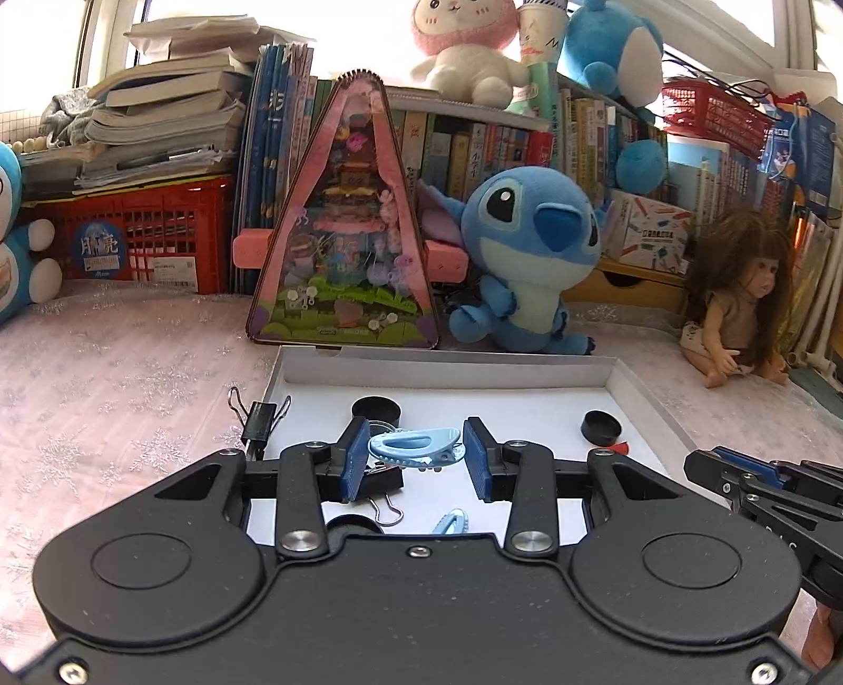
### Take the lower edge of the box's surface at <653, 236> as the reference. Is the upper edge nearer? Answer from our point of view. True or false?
true

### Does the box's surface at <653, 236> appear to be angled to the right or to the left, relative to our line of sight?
to the right

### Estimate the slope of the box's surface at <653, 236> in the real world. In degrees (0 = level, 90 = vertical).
87°

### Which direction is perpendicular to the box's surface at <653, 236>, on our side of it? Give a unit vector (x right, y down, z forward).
x=0.08, y=0.46, z=-0.89

